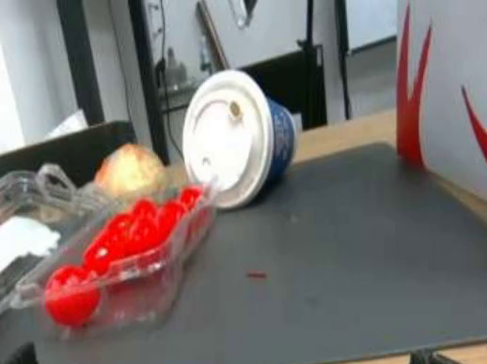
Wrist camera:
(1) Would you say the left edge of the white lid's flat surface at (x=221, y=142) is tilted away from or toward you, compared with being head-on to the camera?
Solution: Away
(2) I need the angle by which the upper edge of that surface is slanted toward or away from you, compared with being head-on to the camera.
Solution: 7° away
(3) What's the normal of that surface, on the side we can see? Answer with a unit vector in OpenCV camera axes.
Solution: [-0.38, -0.05, -0.92]
